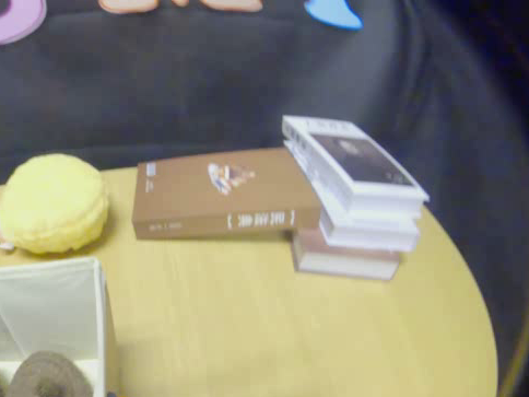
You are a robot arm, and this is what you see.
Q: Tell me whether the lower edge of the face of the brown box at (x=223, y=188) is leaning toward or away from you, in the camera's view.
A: Toward
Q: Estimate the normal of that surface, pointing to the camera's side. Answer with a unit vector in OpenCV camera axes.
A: x=0.03, y=-0.79, z=-0.61
